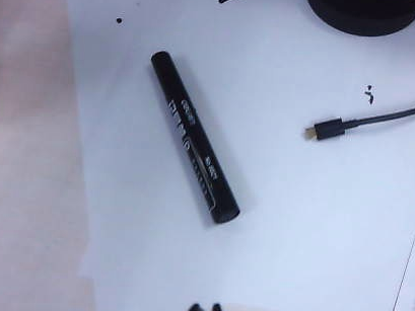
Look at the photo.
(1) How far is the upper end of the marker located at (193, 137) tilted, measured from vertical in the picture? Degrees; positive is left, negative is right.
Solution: 23
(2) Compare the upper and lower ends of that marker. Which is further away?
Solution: Upper.
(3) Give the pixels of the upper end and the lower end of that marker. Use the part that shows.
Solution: (158, 52) and (228, 221)
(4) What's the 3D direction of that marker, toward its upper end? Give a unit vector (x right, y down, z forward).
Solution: (-0.35, -0.81, 0.47)
